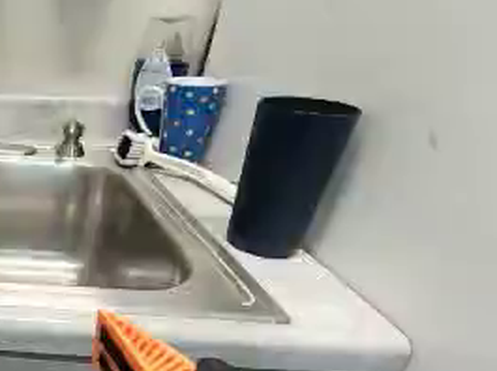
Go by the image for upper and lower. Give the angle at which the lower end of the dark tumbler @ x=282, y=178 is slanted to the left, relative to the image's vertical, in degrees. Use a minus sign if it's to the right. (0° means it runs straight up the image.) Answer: 22
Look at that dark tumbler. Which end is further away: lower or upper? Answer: the lower end
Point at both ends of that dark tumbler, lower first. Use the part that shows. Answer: x=252, y=252 and x=313, y=98
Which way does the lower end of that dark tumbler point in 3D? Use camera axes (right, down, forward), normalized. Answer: (-0.25, 0.89, 0.37)
